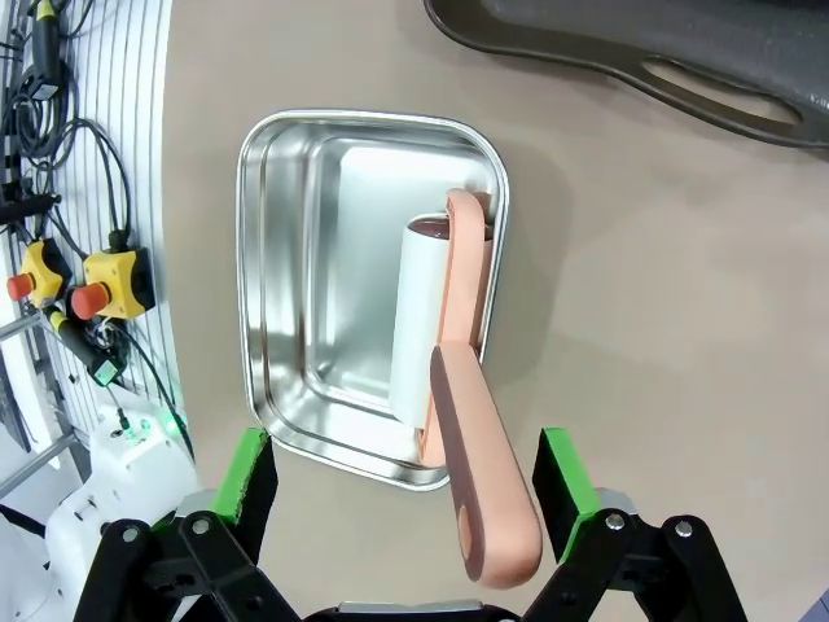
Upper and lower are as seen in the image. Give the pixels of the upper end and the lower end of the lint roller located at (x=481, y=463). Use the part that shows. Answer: (x=444, y=341) and (x=516, y=585)
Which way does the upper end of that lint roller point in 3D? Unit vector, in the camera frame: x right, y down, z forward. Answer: (-0.09, -0.42, 0.90)
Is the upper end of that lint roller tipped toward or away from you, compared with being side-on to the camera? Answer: Away.
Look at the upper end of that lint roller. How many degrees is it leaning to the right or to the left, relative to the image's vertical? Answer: 16 degrees left.
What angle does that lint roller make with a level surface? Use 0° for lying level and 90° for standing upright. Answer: 66 degrees.
